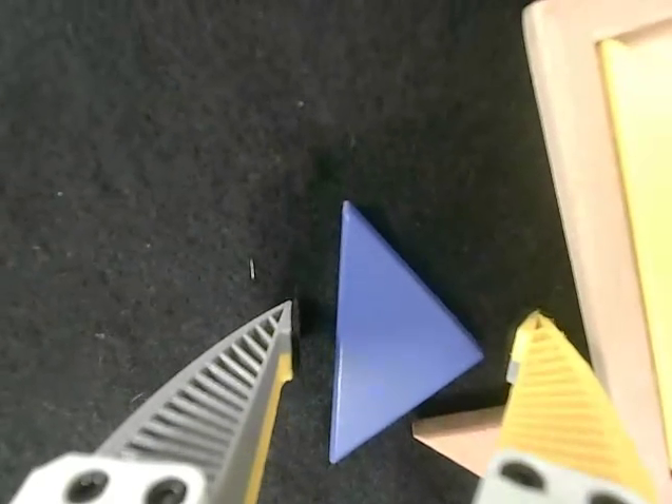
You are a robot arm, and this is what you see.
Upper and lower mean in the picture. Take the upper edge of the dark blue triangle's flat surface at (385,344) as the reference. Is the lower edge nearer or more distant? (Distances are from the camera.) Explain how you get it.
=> Normal (right, down, forward): [-0.13, 0.23, -0.97]
Result: more distant
